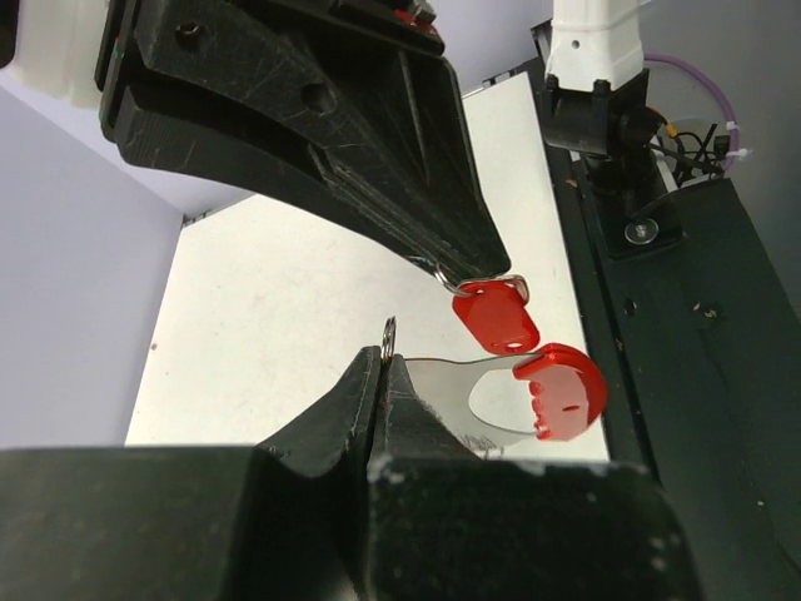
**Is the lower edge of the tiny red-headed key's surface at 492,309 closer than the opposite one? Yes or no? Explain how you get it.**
Normal (right, down, forward): (-0.22, 0.57, -0.79)
Result: No.

